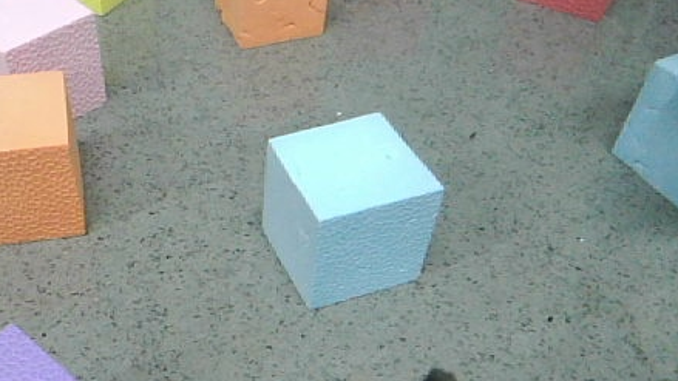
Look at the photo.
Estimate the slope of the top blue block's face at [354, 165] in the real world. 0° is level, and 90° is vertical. 0°.
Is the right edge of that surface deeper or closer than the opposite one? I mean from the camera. Deeper.
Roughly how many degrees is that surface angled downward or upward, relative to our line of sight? Upward by 51°.
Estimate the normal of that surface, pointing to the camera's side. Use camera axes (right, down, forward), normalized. (0.10, -0.75, -0.66)
